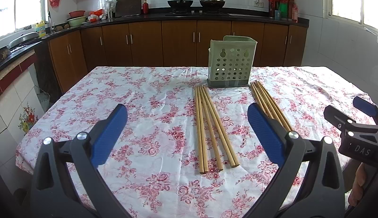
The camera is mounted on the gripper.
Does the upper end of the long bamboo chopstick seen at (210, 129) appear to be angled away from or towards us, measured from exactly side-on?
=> Away from us
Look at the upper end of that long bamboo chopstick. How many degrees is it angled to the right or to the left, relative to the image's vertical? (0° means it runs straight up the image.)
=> To the left by 14 deg
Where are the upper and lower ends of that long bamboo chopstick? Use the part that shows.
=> (200, 87) and (220, 170)
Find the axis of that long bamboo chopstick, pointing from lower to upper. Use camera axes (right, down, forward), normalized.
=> (-0.07, -0.65, 0.76)
